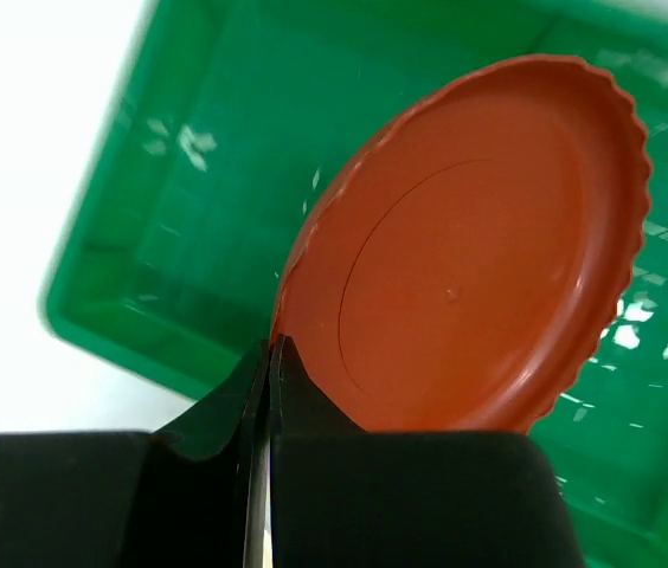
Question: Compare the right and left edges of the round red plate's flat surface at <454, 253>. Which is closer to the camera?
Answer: Left.

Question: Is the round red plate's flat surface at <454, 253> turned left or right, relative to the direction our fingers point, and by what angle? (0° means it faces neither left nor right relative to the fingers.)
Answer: Right by 22 degrees.

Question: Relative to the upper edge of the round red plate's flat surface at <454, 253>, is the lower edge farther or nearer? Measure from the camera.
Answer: Farther.

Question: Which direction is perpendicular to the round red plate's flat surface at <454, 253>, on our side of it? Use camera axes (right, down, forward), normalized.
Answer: x=0.41, y=0.28, z=-0.87

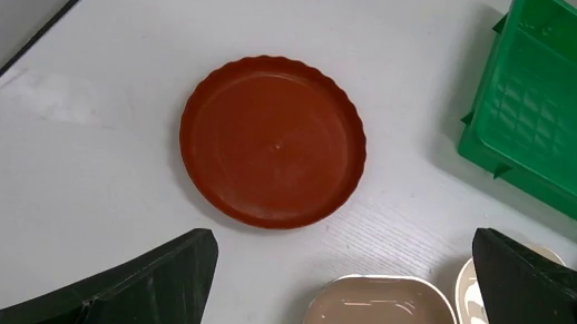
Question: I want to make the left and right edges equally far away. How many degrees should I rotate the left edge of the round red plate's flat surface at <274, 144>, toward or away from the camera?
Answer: Turn it away from the camera by 9 degrees.

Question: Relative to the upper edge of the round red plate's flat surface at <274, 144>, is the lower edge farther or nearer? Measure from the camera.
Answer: Nearer.

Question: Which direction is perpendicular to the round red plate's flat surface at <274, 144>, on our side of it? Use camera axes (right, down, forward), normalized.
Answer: x=0.17, y=-0.32, z=-0.93

